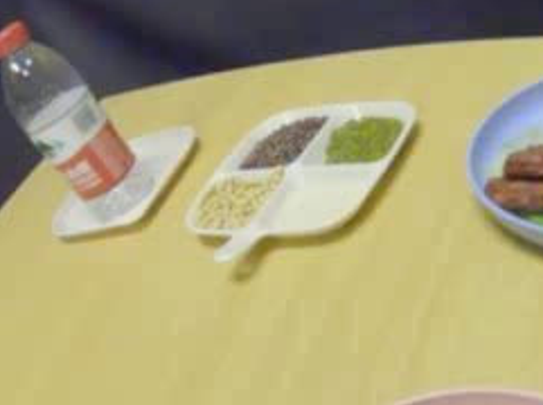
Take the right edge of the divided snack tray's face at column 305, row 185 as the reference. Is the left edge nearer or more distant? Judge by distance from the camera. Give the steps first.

Normal (right, down, forward): [-0.41, -0.72, -0.56]
Result: More distant.

